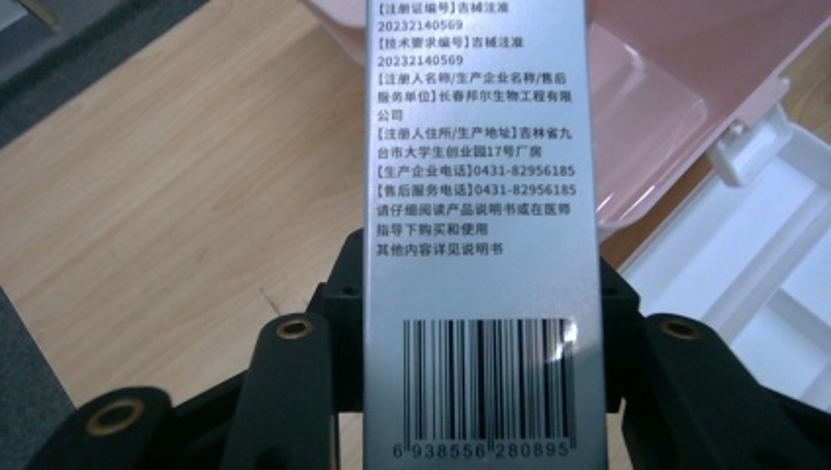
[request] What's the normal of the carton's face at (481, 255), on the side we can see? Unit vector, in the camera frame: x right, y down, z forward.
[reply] [-0.02, -0.15, -0.99]
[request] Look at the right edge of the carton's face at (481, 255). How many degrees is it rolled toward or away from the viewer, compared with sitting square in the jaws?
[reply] 1° toward
